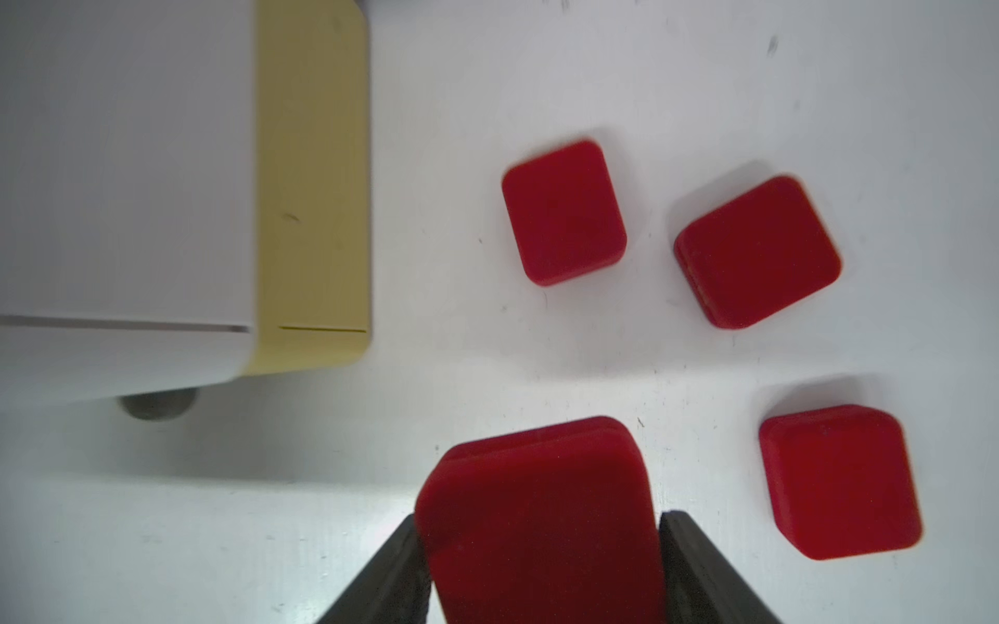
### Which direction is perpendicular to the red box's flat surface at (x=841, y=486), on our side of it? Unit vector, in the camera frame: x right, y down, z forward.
(-0.23, -0.08, -0.97)

